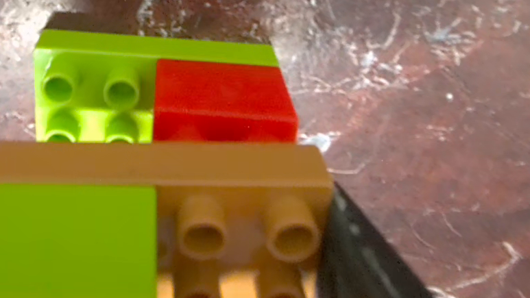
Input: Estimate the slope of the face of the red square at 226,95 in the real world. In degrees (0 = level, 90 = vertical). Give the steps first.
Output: Normal (right, down, forward): [0.20, -0.66, -0.73]
Up: [0.15, 0.66, -0.73]
Result: 83 degrees
